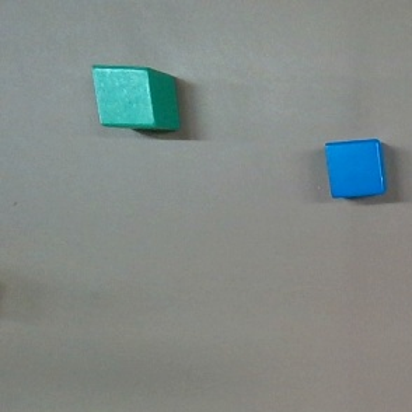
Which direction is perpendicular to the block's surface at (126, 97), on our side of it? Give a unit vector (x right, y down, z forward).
[-0.34, 0.08, -0.94]

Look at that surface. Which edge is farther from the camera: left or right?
left

